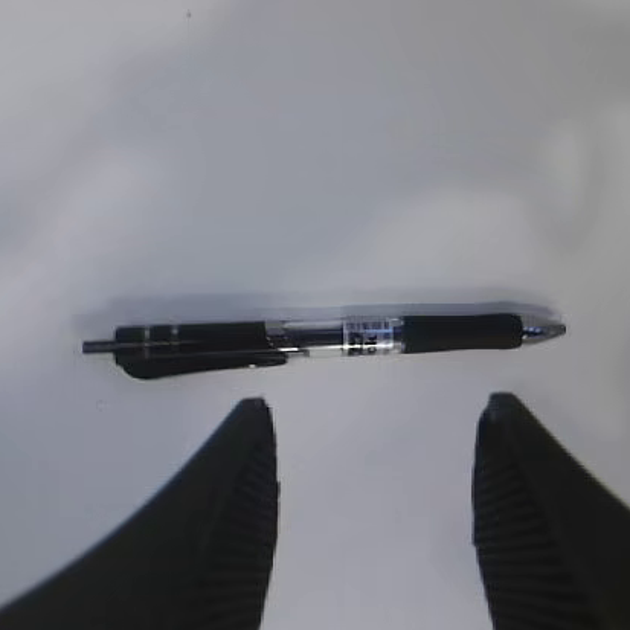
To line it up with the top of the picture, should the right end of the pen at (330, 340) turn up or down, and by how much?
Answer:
Turn it 3 deg down.
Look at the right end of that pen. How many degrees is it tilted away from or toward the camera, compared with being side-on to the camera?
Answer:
8 deg away from the camera.
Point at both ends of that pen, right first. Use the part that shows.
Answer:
(565, 327) and (83, 354)
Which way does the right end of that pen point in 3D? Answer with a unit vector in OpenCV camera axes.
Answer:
x=0.99, y=-0.05, z=0.10
